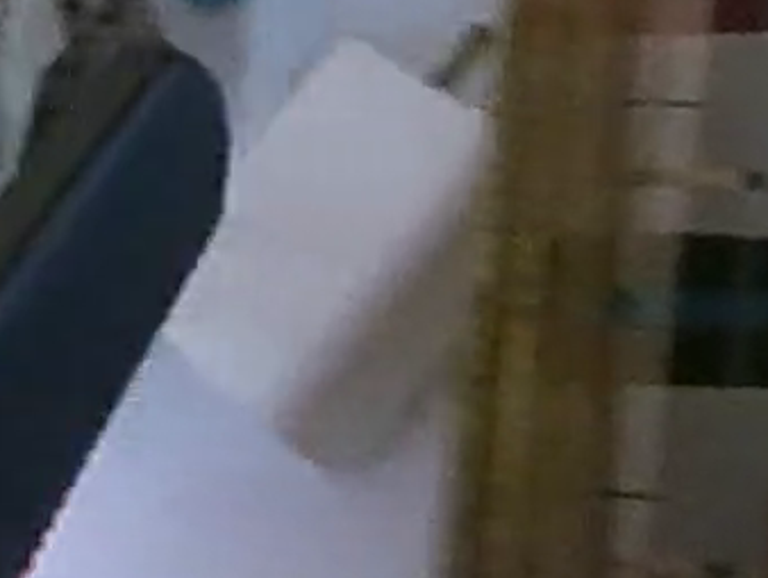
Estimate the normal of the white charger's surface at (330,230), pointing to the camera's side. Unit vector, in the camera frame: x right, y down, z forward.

(-0.39, -0.43, -0.82)

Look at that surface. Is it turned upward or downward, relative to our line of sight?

Up

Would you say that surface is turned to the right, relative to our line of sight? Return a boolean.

False

